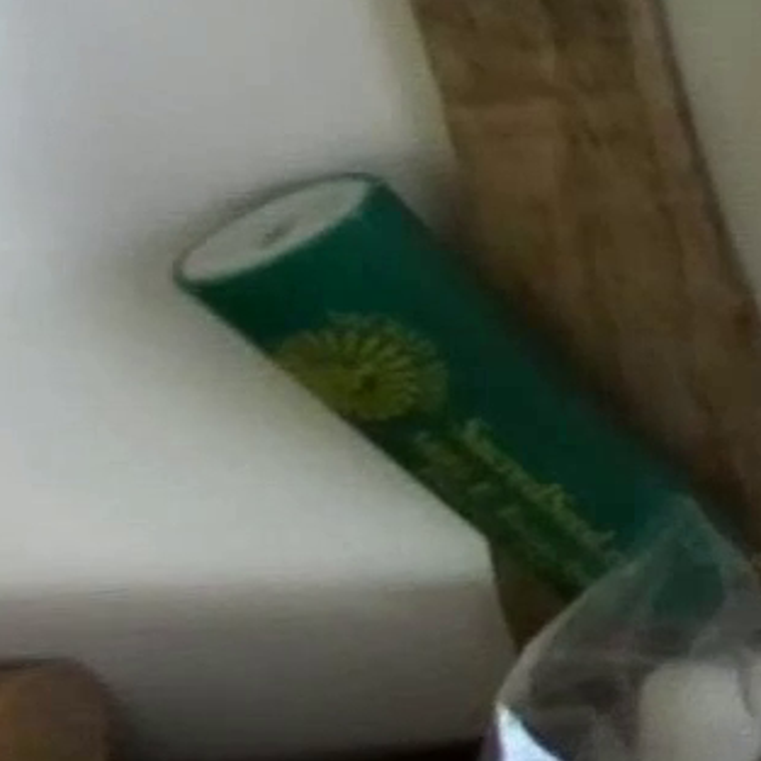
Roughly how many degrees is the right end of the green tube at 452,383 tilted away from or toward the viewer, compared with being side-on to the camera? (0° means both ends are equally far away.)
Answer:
Away from the viewer by 27°
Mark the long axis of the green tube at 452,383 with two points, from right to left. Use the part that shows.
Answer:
629,559 and 263,195
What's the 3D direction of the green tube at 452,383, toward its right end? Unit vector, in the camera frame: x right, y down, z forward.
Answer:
x=0.60, y=0.67, z=0.43
